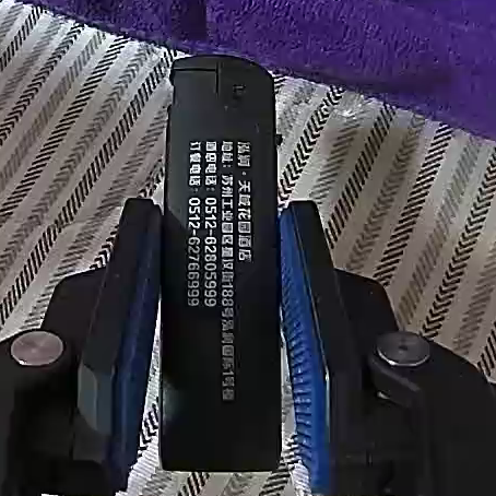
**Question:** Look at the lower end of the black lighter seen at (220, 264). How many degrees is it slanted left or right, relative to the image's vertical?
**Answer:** 1° right.

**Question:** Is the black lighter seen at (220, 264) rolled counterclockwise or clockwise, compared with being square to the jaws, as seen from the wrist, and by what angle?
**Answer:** 2° counterclockwise.

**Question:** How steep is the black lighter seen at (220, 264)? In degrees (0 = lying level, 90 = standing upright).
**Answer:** 4°.

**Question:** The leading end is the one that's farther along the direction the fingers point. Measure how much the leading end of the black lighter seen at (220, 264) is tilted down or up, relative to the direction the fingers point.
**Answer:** 47° up.

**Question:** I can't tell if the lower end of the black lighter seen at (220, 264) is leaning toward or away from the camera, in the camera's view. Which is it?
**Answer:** Toward the camera.

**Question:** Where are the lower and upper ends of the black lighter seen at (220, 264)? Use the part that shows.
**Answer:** (224, 470) and (216, 57)

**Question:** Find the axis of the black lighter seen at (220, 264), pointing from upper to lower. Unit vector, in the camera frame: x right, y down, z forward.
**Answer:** [0.03, 0.98, -0.20]

